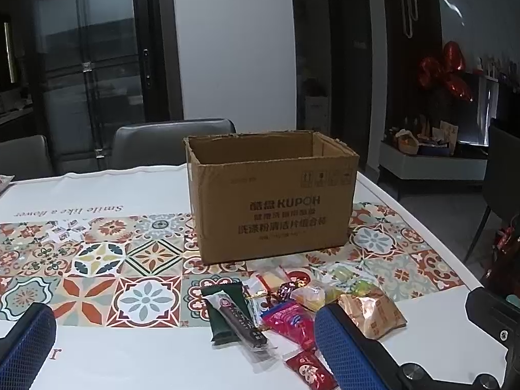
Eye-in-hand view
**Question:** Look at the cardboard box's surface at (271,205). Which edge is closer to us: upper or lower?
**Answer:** The upper edge.

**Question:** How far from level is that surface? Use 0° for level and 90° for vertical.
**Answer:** 89°.

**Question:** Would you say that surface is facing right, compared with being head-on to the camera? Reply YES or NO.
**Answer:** YES

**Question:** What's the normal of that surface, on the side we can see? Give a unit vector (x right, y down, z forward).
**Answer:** x=0.28, y=0.43, z=-0.86

